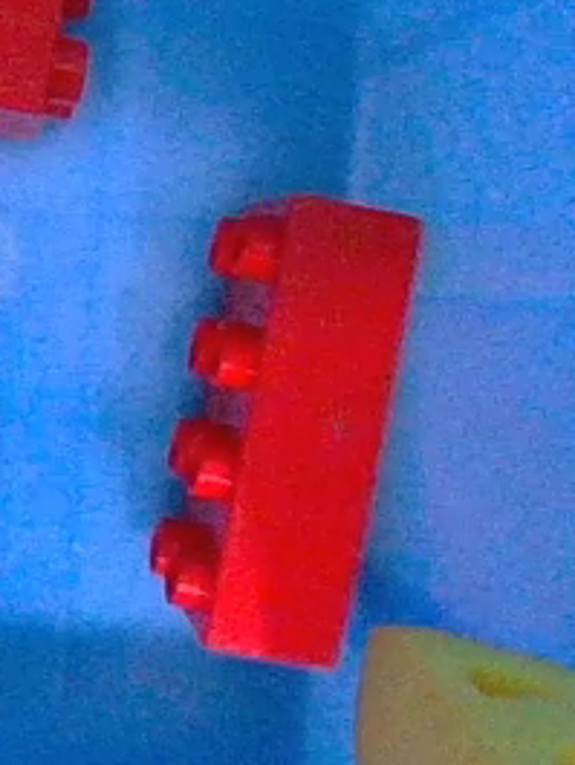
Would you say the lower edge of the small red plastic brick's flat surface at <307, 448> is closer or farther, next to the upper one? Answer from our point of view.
Farther.
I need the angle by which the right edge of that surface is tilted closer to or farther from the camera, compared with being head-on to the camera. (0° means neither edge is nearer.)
Farther by 14°.
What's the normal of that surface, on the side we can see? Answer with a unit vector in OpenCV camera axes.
x=0.22, y=0.14, z=-0.97
